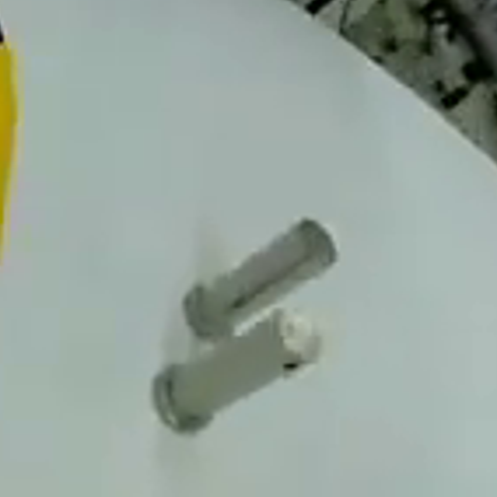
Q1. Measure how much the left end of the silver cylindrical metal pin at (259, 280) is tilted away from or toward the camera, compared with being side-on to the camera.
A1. Away by 36°

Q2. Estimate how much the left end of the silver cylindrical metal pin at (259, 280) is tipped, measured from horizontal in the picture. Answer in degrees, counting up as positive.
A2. -32

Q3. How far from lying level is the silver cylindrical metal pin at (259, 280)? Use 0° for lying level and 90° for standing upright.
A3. 89°

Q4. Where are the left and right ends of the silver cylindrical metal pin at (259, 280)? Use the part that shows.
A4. (189, 324) and (330, 235)

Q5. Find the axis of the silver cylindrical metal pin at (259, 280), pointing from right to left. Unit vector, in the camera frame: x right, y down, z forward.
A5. (-0.68, 0.46, 0.57)

